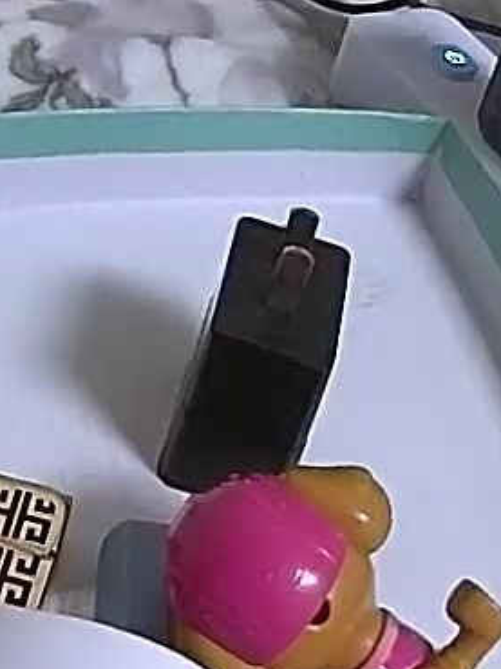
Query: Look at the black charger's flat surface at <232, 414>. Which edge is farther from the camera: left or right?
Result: Left.
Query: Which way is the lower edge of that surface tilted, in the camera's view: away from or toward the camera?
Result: Away.
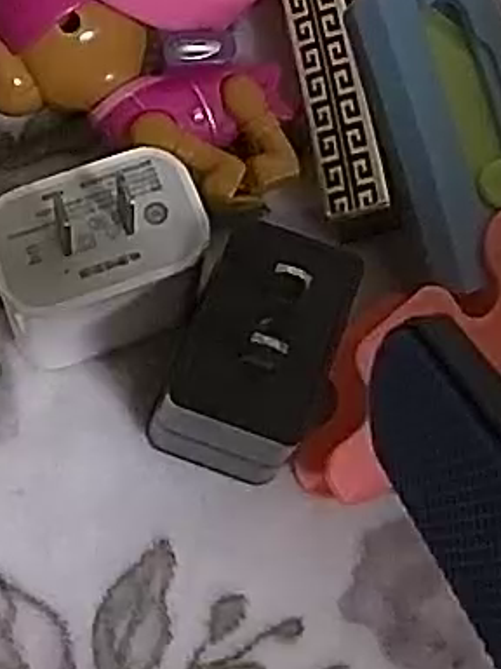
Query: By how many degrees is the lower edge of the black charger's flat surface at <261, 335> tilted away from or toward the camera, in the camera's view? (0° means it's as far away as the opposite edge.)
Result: Toward by 13 degrees.
